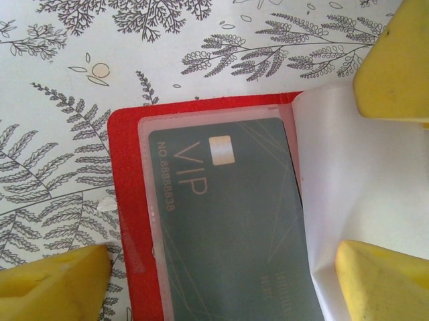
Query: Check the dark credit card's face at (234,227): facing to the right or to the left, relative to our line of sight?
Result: right
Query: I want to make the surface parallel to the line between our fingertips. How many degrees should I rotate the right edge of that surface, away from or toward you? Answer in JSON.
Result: {"turn": "toward", "degrees": 11}
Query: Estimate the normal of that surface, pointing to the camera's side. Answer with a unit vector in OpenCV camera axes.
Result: [0.16, -0.21, -0.97]
